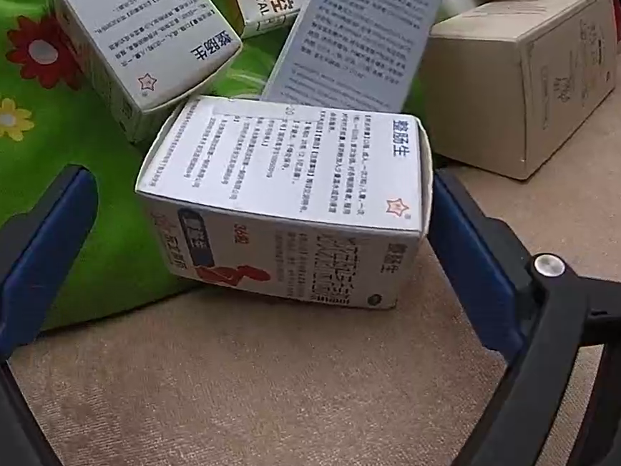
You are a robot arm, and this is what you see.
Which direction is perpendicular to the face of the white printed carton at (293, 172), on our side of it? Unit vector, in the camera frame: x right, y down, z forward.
x=0.05, y=-0.54, z=-0.84

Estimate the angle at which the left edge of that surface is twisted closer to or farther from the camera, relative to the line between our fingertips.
3° farther from the camera

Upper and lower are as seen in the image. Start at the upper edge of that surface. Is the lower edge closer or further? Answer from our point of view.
closer

